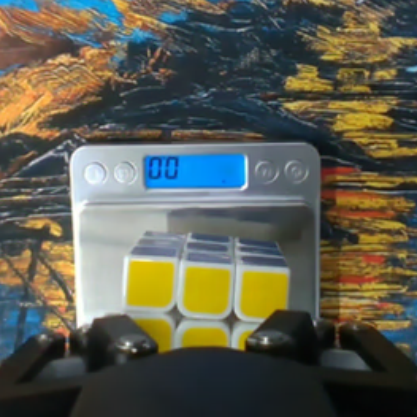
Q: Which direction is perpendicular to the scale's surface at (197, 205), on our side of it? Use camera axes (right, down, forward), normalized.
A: x=-0.02, y=0.20, z=-0.98
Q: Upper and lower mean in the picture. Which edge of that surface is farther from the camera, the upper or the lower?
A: Lower.
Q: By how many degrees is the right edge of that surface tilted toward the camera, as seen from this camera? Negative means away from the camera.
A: 2
